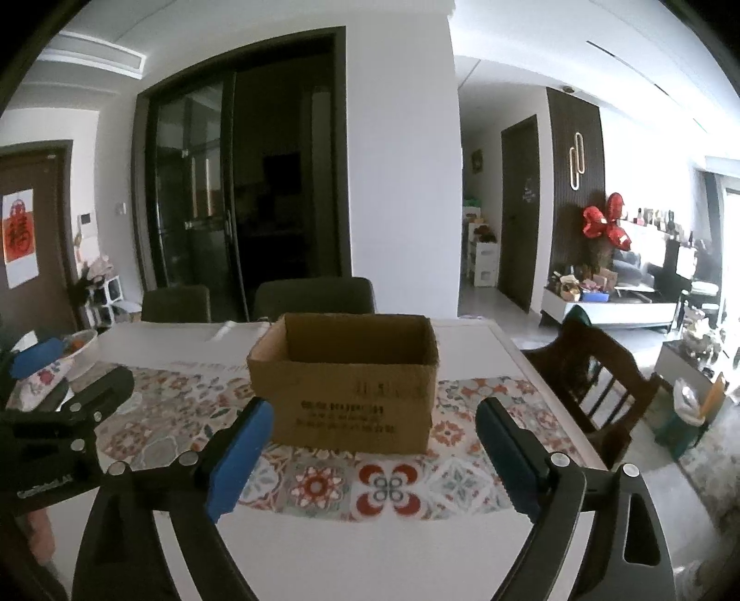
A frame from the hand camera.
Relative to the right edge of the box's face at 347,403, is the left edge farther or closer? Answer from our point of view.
Farther

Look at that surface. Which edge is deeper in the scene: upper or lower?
Lower

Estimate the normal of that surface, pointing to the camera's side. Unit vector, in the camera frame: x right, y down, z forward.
(-0.11, 0.35, -0.93)

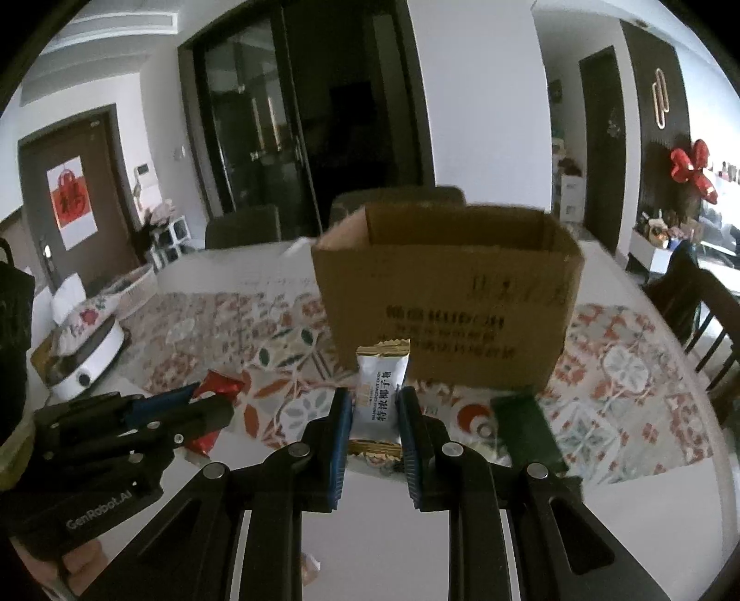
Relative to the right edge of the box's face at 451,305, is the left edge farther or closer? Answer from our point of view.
Farther

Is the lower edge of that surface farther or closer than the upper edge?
Farther

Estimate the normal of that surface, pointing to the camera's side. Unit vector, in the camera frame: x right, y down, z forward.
(-0.34, 0.55, -0.76)

